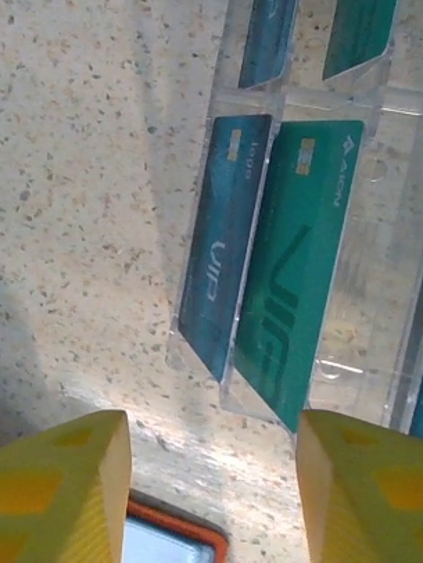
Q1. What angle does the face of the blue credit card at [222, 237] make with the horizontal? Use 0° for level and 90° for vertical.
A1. 59°

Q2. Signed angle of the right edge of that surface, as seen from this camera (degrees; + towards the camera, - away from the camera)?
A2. 67

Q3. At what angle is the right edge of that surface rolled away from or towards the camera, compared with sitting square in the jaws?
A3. towards by 67°

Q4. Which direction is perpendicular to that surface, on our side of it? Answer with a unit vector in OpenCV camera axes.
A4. [-0.92, -0.11, -0.37]

